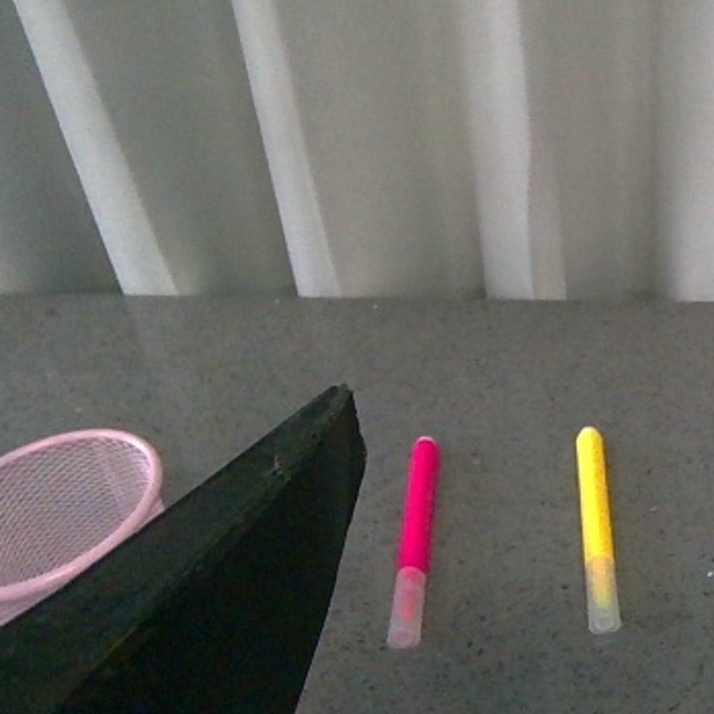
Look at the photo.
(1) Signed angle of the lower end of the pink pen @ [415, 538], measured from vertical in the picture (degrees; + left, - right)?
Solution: 7
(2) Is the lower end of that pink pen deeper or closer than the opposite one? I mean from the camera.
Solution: closer
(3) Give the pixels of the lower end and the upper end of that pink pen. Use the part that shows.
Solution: [402, 647] and [428, 437]
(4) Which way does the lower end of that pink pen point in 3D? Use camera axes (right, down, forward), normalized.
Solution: [-0.14, 0.66, -0.74]
